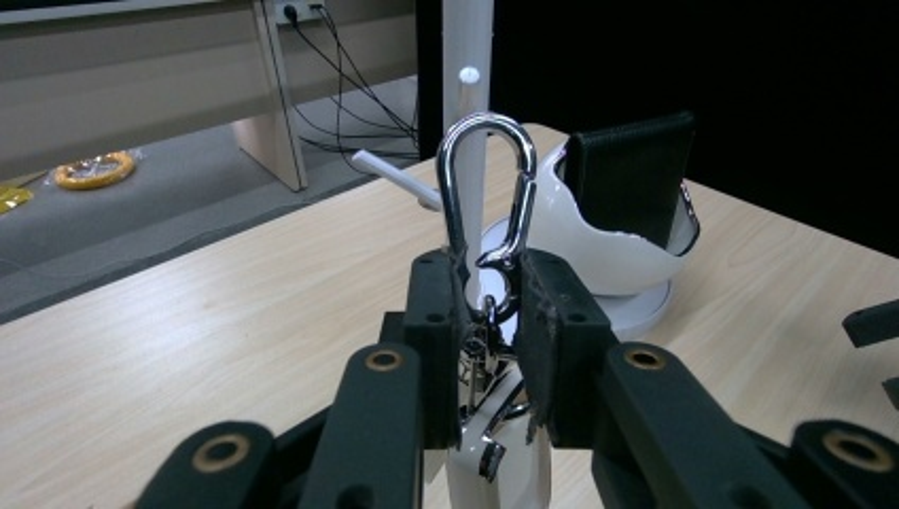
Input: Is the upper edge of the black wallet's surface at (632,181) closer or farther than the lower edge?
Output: Closer.
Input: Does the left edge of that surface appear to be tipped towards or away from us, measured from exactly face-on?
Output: Towards us.
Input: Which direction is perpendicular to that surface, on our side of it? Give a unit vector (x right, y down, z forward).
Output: (0.37, 0.46, -0.81)
